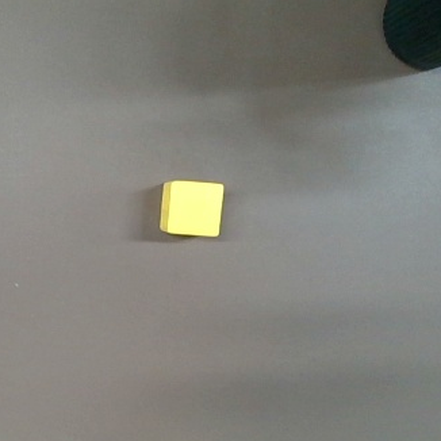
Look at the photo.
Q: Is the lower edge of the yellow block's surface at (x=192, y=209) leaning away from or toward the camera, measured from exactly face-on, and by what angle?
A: 2° toward the camera
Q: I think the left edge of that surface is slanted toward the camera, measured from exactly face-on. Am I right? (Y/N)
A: Y
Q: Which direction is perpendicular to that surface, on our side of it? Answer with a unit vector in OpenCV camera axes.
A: x=0.28, y=-0.02, z=-0.96
